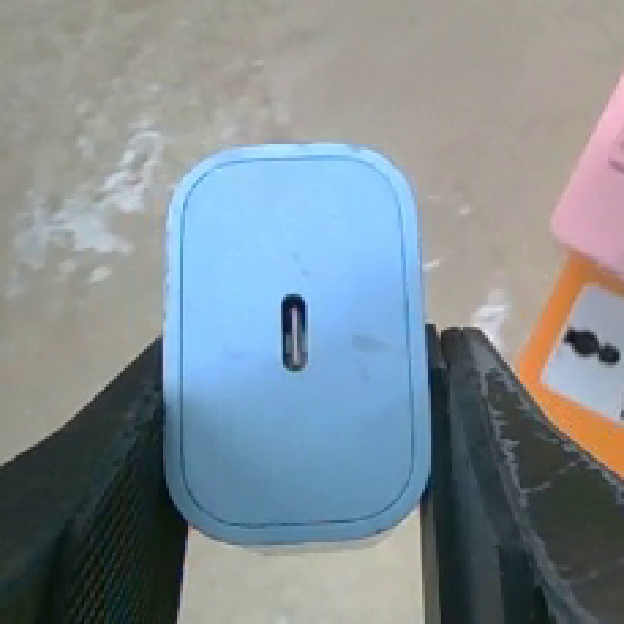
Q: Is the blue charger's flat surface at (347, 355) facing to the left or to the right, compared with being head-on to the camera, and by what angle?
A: 2 degrees to the right.
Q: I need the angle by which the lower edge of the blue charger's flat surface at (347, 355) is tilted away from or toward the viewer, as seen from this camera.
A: 11 degrees toward the viewer.
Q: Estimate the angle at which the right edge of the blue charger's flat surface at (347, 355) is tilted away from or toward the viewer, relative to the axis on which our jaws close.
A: 4 degrees away from the viewer.
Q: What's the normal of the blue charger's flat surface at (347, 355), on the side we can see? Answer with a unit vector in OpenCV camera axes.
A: (0.01, -0.22, -0.98)
